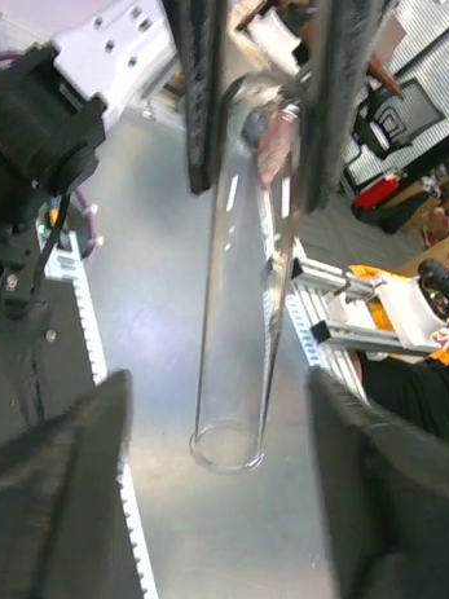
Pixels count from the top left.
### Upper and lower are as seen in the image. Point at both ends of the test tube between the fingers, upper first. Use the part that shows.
(266, 74) and (224, 472)

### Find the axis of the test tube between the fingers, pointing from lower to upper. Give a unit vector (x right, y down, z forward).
(0.06, -0.82, -0.57)

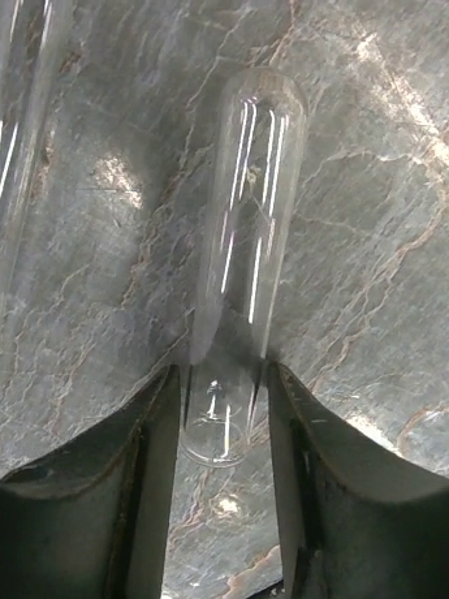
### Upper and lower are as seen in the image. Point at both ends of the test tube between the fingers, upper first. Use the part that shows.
(273, 69) and (210, 465)

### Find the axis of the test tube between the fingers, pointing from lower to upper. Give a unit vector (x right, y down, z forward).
(0.14, -0.90, -0.41)

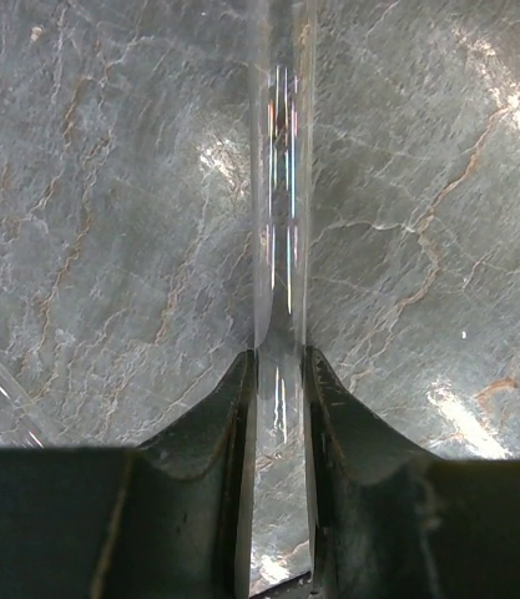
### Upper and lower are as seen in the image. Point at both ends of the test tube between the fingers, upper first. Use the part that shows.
(286, 0) and (277, 459)

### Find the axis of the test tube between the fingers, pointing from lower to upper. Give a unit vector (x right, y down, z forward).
(0.00, -0.88, -0.47)

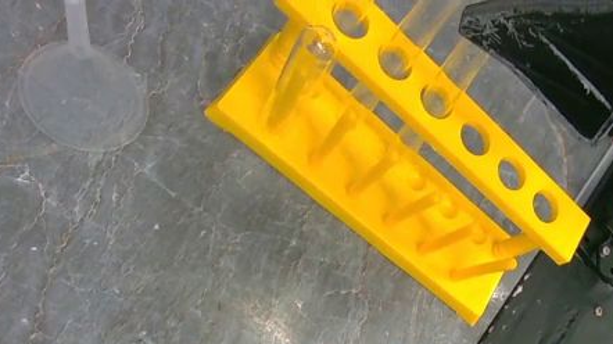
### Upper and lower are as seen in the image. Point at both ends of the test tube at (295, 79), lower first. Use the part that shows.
(265, 126) and (327, 30)

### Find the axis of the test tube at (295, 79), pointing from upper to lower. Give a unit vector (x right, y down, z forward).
(-0.36, 0.38, 0.85)

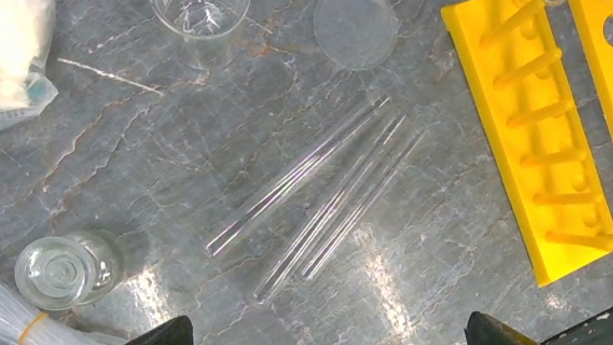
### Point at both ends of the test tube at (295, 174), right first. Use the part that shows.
(385, 94) and (207, 252)

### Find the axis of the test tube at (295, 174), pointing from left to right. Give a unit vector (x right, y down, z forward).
(0.74, -0.65, 0.18)

